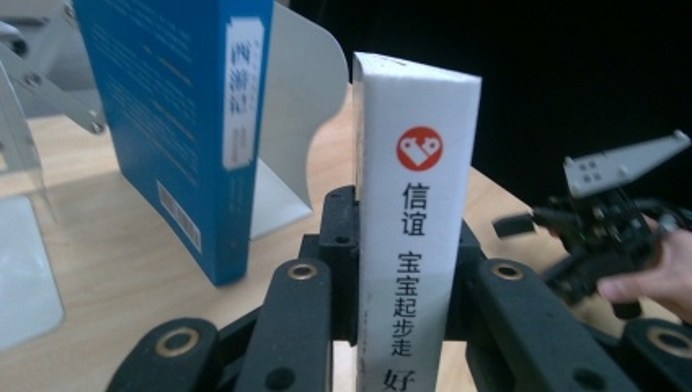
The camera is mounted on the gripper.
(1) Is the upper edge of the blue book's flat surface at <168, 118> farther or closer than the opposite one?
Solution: closer
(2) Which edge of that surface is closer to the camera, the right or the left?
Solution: the right edge
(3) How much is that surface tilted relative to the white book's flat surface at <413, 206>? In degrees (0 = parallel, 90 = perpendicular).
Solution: 40 deg
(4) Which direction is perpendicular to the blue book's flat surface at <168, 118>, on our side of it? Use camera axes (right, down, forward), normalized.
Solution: (-0.65, 0.38, -0.66)
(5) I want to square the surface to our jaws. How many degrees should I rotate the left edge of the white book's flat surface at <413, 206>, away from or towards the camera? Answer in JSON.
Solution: {"turn": "towards", "degrees": 1}
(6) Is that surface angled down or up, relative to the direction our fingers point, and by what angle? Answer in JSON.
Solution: {"direction": "down", "degrees": 3}
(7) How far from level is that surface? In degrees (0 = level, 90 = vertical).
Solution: 71 deg
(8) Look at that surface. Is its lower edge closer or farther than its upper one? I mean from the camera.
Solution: farther
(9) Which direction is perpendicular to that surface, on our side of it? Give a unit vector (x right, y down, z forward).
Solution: (-0.02, 0.36, -0.93)
